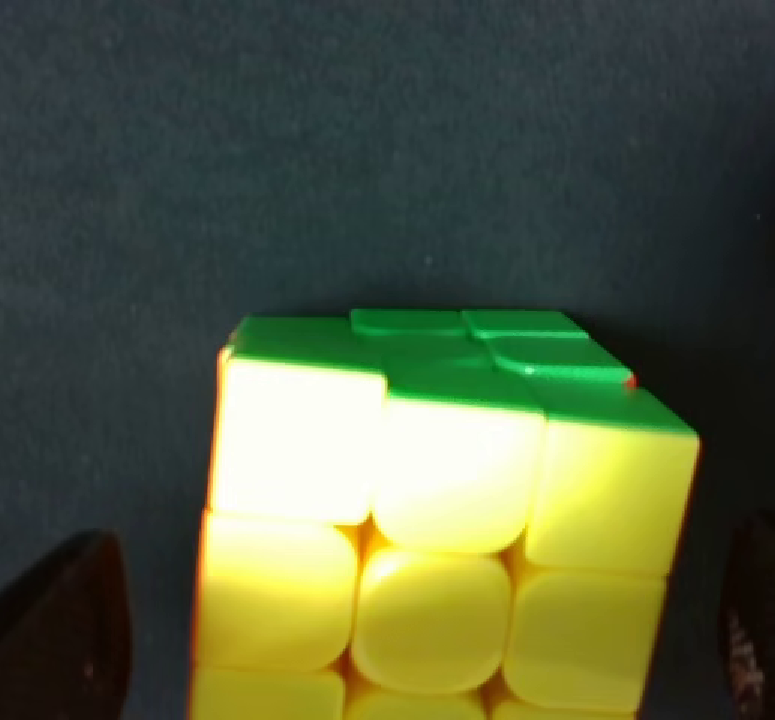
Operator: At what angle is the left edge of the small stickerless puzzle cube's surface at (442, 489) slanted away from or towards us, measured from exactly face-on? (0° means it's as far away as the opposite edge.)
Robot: Towards us by 6°.
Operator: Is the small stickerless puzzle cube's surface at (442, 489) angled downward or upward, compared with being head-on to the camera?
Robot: Downward.
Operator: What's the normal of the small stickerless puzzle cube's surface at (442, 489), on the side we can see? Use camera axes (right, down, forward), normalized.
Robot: (0.04, 0.21, -0.98)
